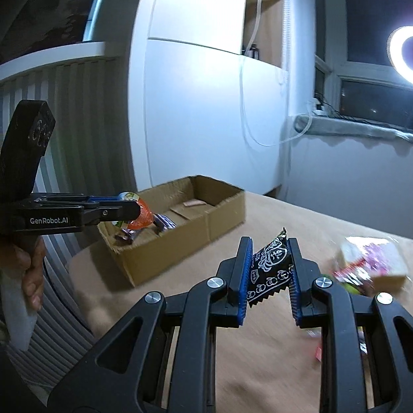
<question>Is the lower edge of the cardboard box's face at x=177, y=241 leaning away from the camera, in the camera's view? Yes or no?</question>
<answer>yes</answer>
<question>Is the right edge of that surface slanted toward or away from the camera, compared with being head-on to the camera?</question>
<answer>away from the camera</answer>
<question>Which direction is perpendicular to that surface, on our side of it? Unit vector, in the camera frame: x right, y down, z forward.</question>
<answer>(0.65, 0.35, -0.67)</answer>
